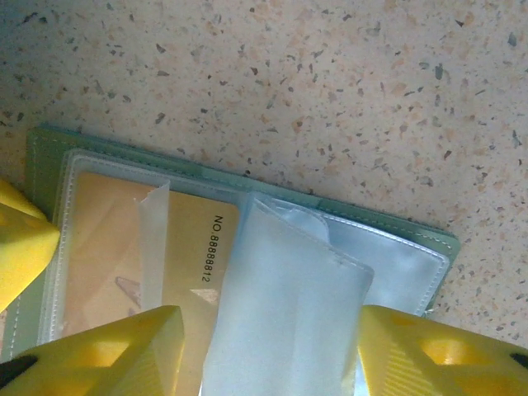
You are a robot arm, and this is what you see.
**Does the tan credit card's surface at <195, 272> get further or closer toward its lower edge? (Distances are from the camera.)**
further

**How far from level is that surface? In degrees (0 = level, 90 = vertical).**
2°

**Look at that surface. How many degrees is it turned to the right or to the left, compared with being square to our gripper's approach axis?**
3° right

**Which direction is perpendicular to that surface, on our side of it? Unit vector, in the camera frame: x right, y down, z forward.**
(0.04, 0.23, -0.97)

